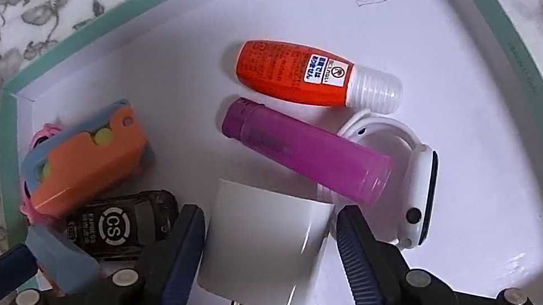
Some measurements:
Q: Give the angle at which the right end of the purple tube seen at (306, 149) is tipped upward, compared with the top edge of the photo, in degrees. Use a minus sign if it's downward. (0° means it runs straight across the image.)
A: -26
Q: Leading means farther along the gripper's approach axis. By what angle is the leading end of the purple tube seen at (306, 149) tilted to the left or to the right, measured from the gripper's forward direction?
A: Left by 46°.
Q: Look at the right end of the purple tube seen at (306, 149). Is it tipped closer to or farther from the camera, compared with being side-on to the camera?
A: Closer.
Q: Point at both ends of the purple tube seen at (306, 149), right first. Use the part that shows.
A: (384, 187) and (227, 110)
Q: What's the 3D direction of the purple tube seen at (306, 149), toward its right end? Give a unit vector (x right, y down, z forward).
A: x=0.72, y=0.38, z=-0.58
